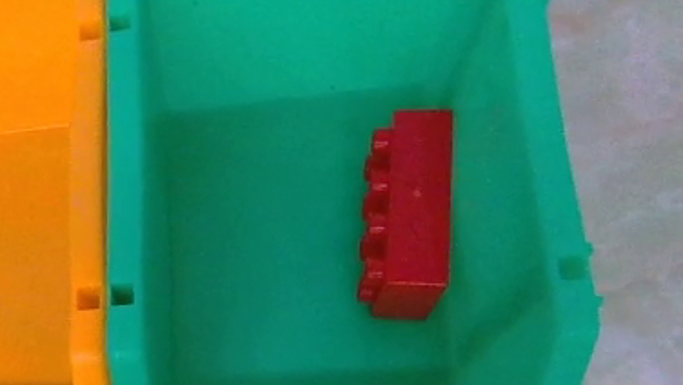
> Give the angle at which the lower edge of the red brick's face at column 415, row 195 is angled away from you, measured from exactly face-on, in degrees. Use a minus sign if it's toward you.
-29
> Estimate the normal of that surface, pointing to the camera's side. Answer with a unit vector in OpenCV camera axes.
(0.03, -0.49, -0.87)
